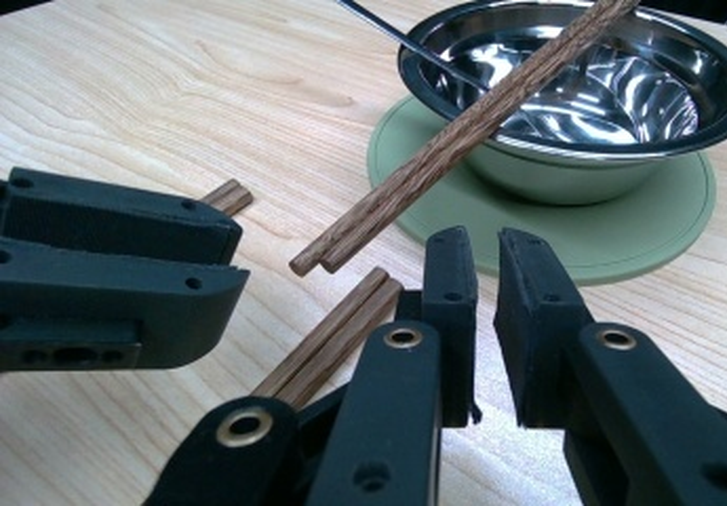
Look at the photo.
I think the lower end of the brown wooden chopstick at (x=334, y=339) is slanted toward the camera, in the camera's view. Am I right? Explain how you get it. Ends: lower (x=269, y=407); upper (x=393, y=277)
Axis, upper to lower (right, down, forward): (-0.64, 0.62, -0.45)
Result: Yes.
